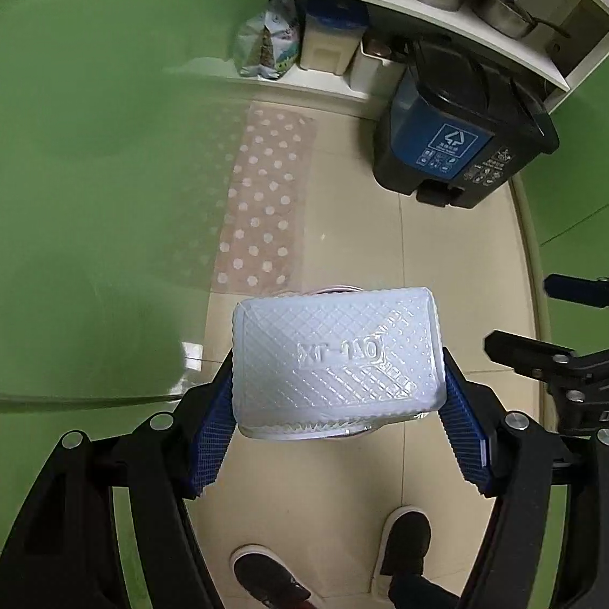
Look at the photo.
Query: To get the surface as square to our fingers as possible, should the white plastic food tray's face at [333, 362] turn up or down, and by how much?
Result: Turn it down by 41 degrees
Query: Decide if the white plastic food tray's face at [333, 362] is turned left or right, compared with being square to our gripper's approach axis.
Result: Right
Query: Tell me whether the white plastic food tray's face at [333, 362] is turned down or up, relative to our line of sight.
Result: Up
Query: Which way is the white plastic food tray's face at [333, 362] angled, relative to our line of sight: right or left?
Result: Right
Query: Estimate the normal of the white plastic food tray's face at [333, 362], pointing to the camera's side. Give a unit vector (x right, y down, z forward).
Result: (0.09, -0.34, -0.94)
